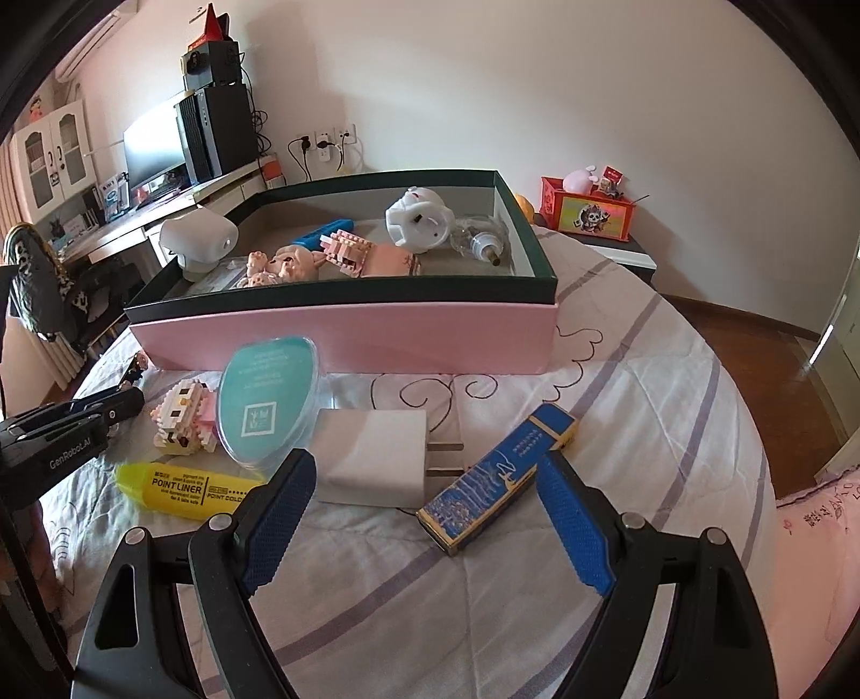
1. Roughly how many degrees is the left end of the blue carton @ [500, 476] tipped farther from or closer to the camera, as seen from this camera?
closer by 24 deg
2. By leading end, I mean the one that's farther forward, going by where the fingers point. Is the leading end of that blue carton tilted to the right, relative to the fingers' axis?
yes
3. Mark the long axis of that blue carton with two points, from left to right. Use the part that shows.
[432, 538] and [564, 409]
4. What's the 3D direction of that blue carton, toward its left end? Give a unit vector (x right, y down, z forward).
[-0.74, 0.50, -0.45]
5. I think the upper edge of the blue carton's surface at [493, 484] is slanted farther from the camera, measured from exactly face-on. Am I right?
yes
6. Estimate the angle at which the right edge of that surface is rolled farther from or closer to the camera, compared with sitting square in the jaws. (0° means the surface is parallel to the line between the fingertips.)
closer by 5 deg
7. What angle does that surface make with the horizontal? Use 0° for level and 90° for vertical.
1 deg
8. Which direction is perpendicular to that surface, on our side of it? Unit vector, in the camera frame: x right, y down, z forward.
[-0.07, -0.72, -0.69]
